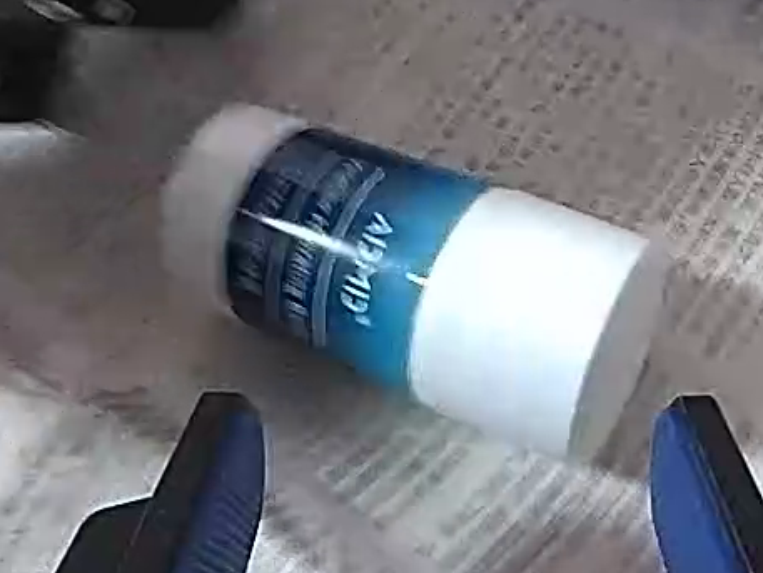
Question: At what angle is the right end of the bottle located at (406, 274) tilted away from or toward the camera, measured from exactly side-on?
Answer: Toward by 25°

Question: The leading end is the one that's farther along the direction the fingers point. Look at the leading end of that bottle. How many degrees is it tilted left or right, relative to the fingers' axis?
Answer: Left by 61°

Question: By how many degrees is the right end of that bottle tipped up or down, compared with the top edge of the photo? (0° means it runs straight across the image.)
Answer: Down by 24°

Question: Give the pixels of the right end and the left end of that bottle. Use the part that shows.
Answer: (640, 376) and (174, 167)

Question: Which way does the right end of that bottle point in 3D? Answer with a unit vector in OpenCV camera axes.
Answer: (0.83, 0.38, -0.42)

